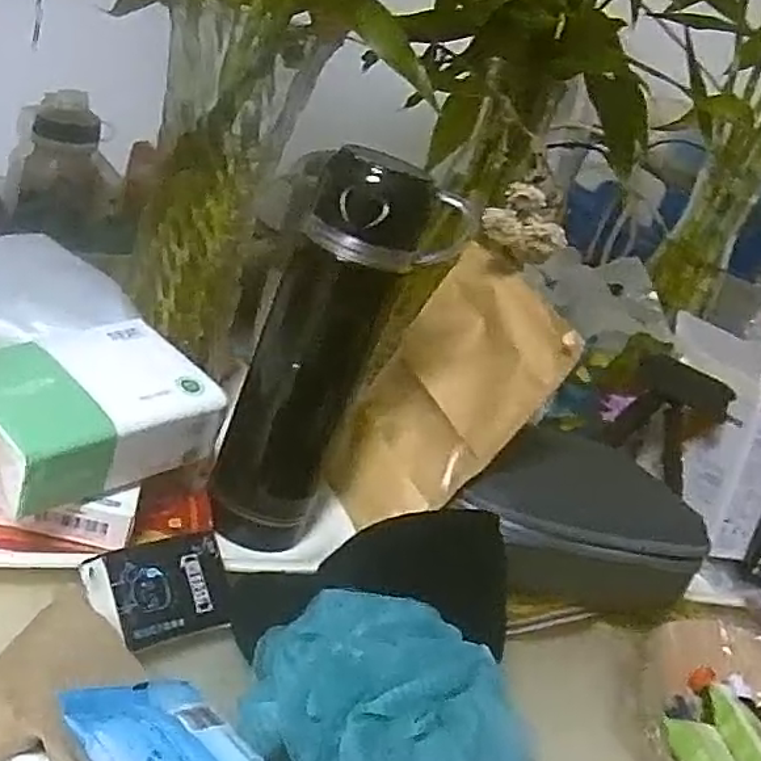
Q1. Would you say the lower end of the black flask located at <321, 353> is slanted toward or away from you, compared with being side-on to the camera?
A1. Away from me

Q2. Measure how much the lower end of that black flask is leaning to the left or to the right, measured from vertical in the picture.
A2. 24° to the left

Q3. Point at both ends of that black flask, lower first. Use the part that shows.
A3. <235, 546> and <406, 162>

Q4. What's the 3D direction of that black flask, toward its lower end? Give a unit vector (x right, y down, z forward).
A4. x=-0.42, y=0.85, z=0.32

